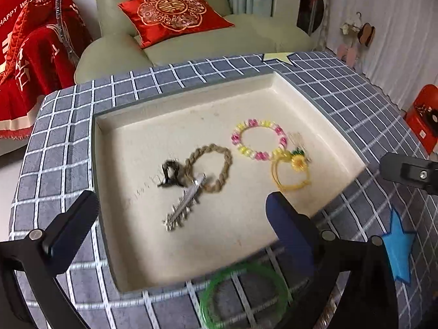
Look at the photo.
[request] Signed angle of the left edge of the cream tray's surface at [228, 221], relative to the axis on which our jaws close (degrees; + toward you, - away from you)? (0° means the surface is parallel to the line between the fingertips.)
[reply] -4
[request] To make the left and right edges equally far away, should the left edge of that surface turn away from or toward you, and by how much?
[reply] turn it 9° away from me
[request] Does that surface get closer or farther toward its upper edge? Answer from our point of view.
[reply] farther
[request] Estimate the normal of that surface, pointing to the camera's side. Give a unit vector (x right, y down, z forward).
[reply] x=0.09, y=-0.56, z=-0.83
